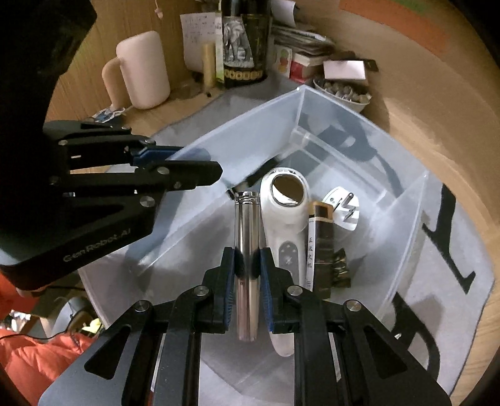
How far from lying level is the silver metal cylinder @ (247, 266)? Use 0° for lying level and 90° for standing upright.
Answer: 23°
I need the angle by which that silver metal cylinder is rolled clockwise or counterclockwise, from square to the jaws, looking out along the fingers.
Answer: CCW by 1°
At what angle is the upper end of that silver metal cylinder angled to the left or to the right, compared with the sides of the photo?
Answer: left by 1°
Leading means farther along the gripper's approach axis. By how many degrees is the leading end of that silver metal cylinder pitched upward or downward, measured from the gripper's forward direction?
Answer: up by 68°
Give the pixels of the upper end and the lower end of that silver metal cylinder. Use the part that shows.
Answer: (247, 191) and (248, 341)
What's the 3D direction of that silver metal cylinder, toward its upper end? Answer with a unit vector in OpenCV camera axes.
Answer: (-0.01, -0.99, 0.14)
